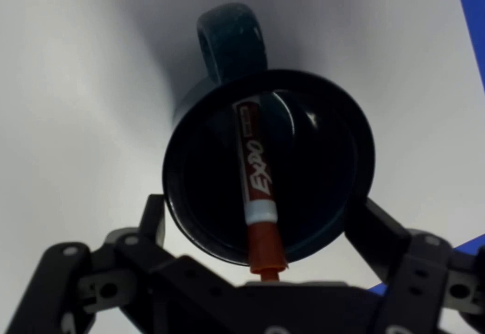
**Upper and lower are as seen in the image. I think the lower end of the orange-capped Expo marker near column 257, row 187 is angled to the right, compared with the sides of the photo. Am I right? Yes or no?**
Yes.

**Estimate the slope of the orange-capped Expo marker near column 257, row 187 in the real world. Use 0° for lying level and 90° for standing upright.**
48 degrees.

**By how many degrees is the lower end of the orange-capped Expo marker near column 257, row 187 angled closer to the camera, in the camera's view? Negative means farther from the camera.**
25

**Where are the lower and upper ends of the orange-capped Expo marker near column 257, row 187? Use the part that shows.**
column 270, row 281 and column 244, row 98

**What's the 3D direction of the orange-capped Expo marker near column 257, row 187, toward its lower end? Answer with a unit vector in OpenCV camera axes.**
x=0.11, y=0.88, z=-0.46

